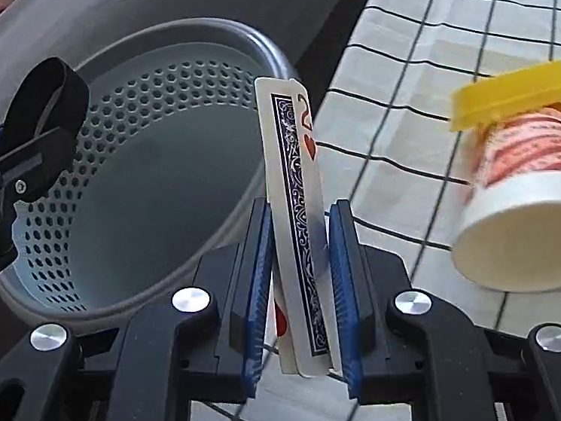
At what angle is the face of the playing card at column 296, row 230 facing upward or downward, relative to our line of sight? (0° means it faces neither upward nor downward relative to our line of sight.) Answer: upward by 16 deg
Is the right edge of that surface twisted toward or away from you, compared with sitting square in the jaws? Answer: away from me
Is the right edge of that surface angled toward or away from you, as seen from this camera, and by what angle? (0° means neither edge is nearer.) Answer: away from me by 33 deg
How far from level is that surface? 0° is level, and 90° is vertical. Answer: 47 deg
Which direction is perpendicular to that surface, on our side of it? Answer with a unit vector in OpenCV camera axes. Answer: (0.51, -0.26, -0.82)
